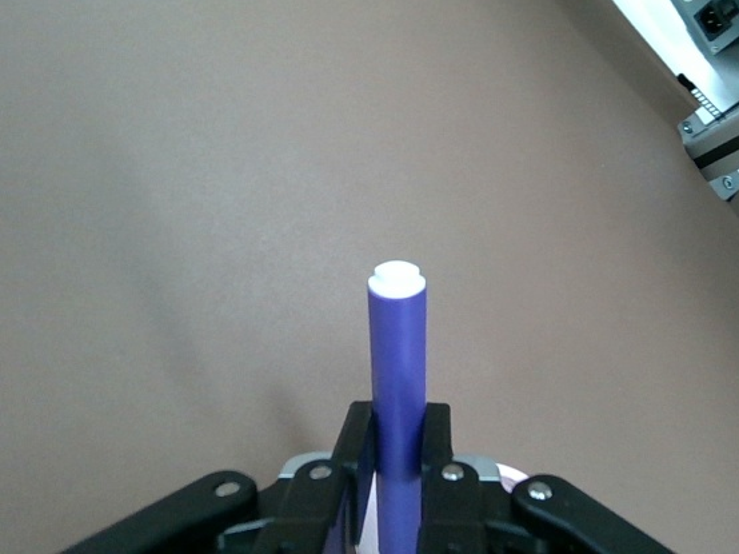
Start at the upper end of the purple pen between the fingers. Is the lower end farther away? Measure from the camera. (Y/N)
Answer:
Y
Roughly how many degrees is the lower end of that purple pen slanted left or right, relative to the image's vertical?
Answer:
Right by 1 deg.
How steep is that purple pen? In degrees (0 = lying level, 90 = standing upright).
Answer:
31 deg.
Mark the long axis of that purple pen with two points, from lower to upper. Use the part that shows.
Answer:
(401, 553) and (395, 260)
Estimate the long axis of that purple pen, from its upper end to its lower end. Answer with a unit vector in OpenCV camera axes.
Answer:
[0.04, 0.93, 0.35]
